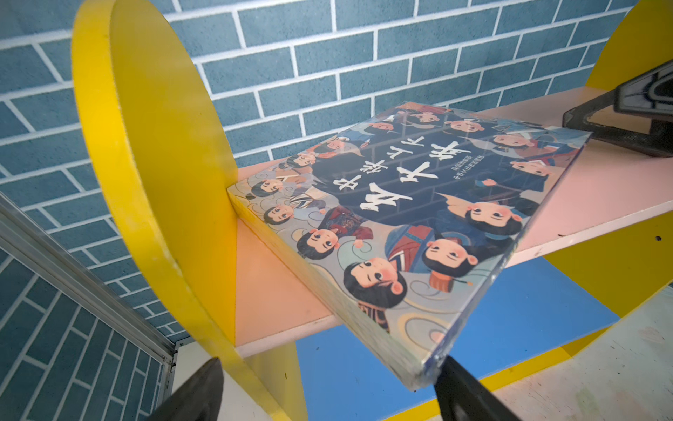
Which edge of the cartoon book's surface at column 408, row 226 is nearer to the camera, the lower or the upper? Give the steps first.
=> Normal (right, down, forward): [-0.13, -0.81, -0.57]
Result: lower
